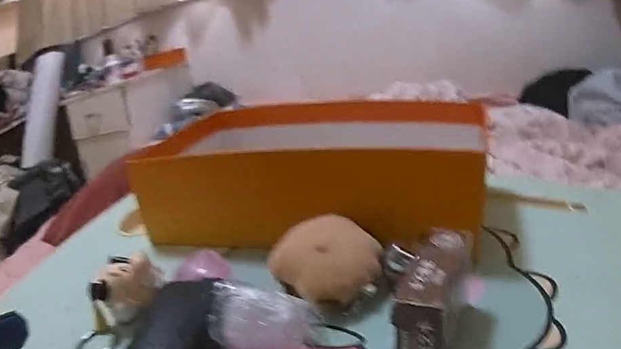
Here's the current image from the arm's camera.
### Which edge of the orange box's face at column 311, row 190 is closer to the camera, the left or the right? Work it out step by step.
Normal (right, down, forward): x=-0.35, y=0.40, z=-0.85
Result: right

